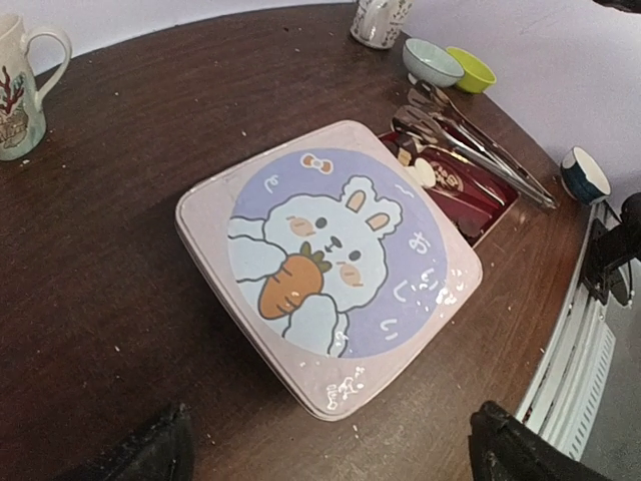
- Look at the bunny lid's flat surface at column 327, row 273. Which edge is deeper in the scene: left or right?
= The right edge
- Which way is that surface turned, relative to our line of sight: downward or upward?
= Upward
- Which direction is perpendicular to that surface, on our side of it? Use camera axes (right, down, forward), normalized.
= (0.24, -0.39, -0.89)
